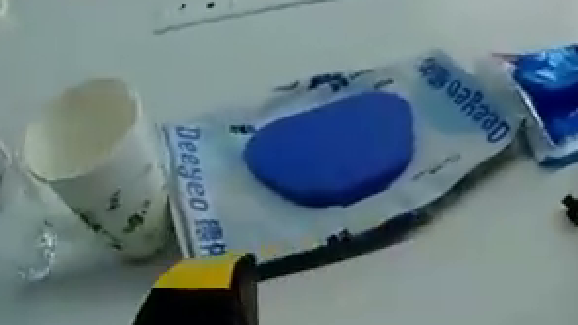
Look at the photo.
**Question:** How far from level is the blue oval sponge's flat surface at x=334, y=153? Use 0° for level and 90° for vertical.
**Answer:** 2 deg

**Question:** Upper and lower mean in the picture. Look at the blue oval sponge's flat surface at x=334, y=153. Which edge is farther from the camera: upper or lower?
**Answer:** The upper edge

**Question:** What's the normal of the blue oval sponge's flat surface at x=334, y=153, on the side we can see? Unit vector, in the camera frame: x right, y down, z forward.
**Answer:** [-0.14, -0.64, -0.76]

